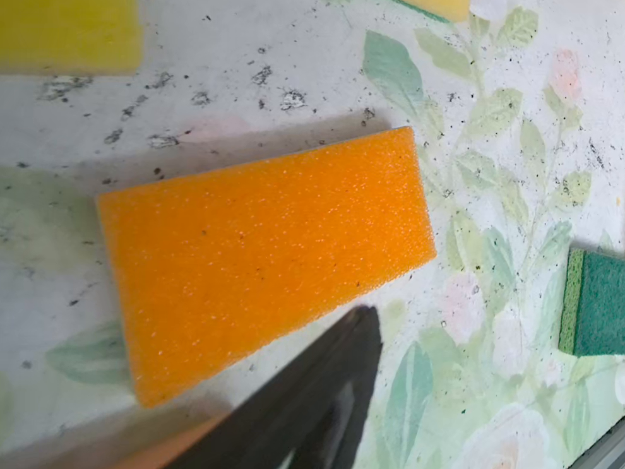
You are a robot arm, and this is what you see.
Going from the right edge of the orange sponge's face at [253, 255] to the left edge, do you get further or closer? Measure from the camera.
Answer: Closer.
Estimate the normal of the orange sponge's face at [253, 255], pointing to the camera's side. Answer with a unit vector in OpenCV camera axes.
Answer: (0.35, 0.04, -0.94)
